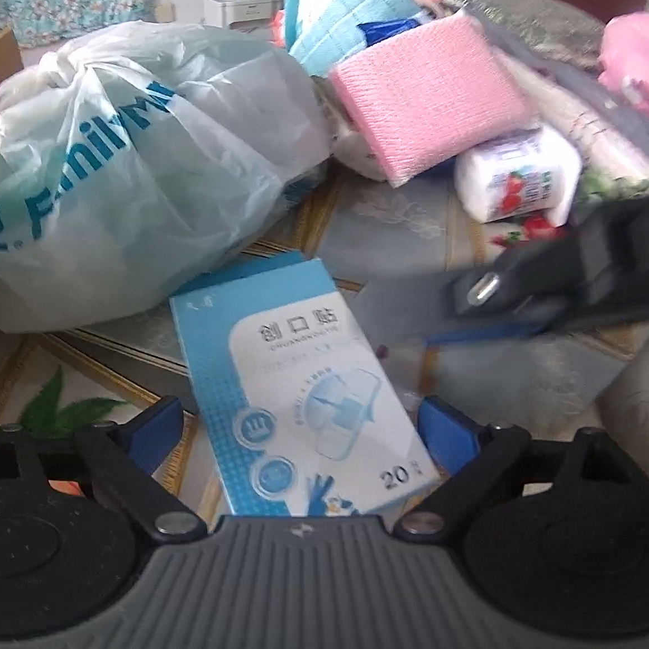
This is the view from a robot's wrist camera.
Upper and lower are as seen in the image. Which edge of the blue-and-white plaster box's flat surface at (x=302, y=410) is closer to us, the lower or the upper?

lower

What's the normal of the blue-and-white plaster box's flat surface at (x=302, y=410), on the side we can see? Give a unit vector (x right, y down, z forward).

x=0.01, y=-0.54, z=-0.84

